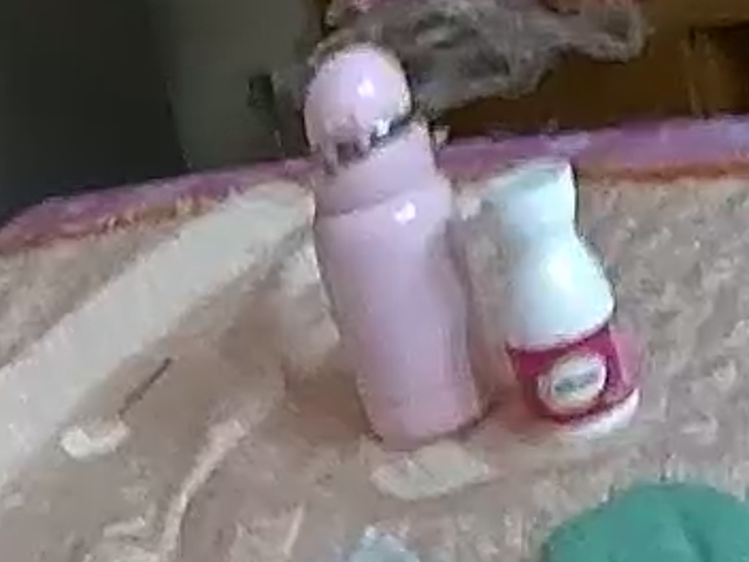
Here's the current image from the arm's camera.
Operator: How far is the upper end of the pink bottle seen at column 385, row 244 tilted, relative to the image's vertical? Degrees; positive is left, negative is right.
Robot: 11
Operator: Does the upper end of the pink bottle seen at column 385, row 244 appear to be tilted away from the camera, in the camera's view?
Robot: no
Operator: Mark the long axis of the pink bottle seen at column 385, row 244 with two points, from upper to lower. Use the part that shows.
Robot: column 354, row 46 and column 428, row 441
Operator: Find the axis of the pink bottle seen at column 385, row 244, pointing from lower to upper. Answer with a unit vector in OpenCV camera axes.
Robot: [-0.22, -0.94, -0.24]
